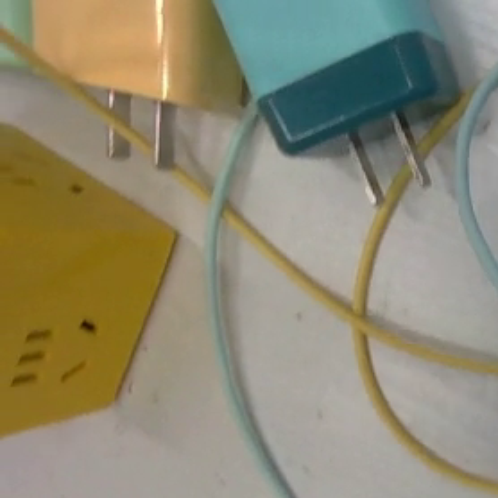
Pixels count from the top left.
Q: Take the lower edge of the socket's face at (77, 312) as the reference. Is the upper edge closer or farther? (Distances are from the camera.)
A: Closer.
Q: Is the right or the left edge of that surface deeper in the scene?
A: Right.
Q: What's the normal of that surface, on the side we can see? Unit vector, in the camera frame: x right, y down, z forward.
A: (0.75, 0.44, -0.49)
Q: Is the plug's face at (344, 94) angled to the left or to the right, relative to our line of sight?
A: Left.
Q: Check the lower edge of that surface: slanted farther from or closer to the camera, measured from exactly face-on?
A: Farther.
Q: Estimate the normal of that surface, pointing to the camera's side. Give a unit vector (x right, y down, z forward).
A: (-0.39, 0.42, -0.82)
